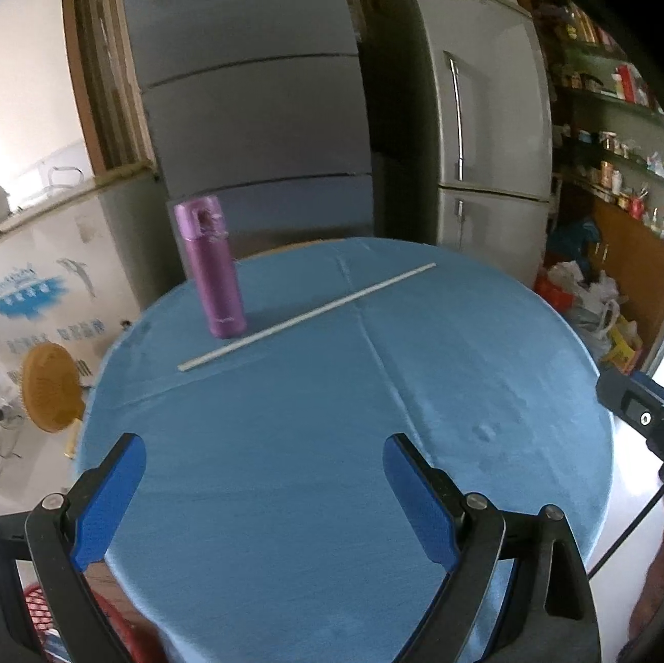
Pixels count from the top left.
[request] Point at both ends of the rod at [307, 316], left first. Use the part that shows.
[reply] [177, 370] and [436, 263]
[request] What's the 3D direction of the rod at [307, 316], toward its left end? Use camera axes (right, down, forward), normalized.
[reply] [-0.80, 0.36, -0.47]
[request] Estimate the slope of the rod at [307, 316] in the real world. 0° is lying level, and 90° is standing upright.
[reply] 0°.
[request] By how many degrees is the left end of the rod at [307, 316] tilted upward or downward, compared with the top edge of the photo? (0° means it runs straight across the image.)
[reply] Down by 22°.
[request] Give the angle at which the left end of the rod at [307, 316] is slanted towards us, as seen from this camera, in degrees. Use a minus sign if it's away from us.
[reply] 31
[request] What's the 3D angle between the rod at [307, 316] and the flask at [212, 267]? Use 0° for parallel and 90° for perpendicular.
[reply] 90°.
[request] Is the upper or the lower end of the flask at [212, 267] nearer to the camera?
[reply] Upper.
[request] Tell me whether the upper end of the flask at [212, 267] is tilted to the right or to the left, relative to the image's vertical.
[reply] Left.
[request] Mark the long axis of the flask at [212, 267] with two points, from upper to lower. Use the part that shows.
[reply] [196, 197] and [229, 338]
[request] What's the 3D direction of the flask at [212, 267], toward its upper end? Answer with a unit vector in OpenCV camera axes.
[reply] [0.01, -0.79, -0.61]
